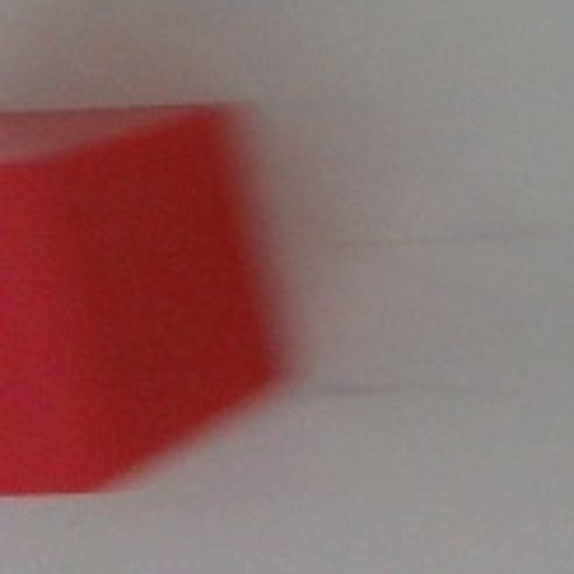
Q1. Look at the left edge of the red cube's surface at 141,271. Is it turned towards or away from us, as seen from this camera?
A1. Towards.

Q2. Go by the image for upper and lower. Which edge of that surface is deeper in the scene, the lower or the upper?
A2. Upper.

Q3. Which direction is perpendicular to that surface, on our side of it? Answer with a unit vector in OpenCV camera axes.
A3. x=0.85, y=-0.10, z=-0.52

